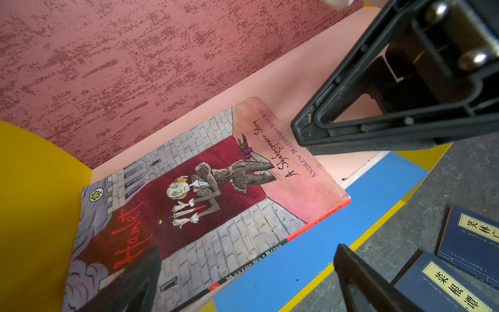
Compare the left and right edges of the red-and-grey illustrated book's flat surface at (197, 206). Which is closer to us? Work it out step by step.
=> Normal (right, down, forward): x=-0.25, y=-0.63, z=-0.73
Result: Right.
